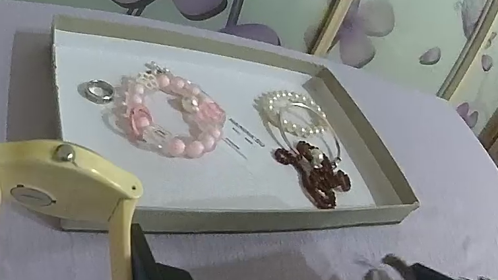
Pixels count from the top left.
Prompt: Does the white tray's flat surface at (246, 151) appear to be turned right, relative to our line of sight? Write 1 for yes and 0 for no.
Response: 1

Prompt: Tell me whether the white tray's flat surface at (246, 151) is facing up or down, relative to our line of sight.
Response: Up

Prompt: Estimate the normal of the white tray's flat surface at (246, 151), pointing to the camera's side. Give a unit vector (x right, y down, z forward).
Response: (0.45, -0.70, -0.55)

